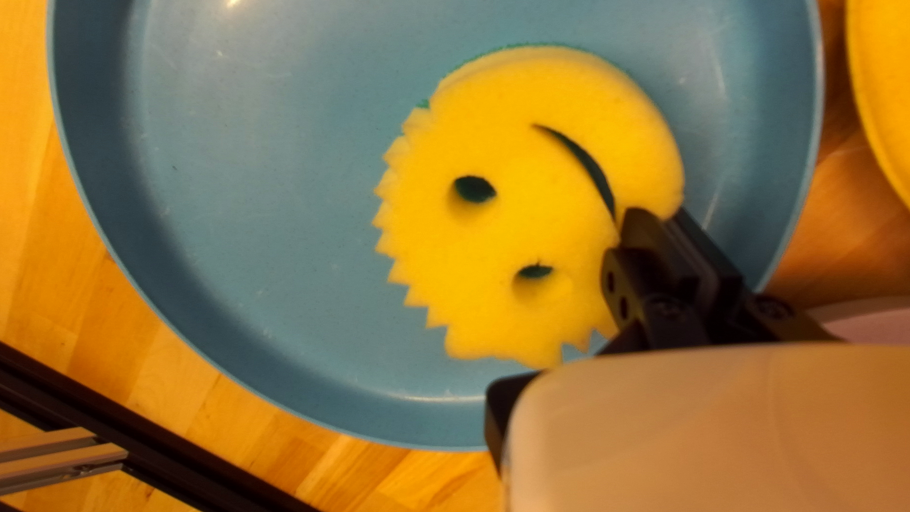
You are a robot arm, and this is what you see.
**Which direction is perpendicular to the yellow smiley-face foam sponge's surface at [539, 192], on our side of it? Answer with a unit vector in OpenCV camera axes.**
[-0.16, 0.40, -0.90]

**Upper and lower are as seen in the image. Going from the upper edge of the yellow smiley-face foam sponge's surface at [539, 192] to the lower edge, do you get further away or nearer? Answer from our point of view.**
further away

